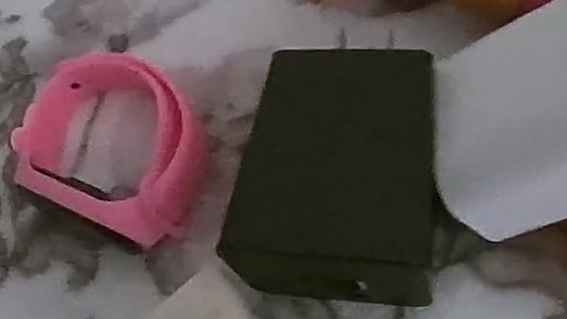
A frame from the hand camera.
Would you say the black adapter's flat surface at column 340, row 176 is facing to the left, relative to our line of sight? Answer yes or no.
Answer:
yes
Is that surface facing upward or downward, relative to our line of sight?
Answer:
up
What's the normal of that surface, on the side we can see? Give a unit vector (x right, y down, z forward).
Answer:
(-0.25, -0.50, -0.83)
